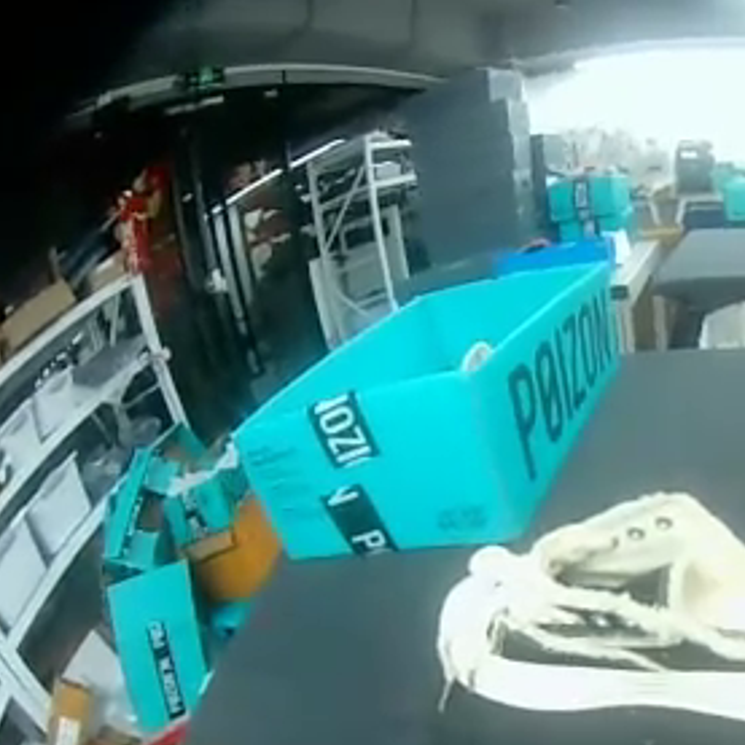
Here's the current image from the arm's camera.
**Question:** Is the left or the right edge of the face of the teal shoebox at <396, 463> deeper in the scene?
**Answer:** left

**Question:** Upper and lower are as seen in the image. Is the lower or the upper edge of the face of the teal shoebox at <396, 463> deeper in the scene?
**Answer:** lower

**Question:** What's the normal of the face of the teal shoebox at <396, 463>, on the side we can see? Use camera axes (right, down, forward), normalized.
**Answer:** [-0.50, 0.38, -0.78]

